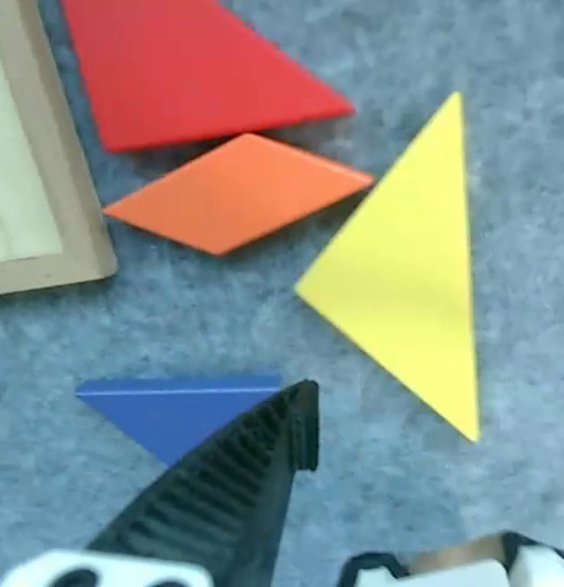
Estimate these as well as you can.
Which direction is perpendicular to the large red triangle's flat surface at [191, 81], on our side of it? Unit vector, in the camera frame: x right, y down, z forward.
(-0.19, 0.31, -0.93)
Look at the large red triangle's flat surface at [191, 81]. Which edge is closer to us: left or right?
the right edge
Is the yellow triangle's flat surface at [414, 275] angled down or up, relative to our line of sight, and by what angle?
14° down
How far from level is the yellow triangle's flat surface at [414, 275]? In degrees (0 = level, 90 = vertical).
2°
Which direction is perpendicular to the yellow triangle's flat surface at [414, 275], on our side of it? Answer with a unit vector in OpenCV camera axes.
(-0.23, 0.28, -0.93)
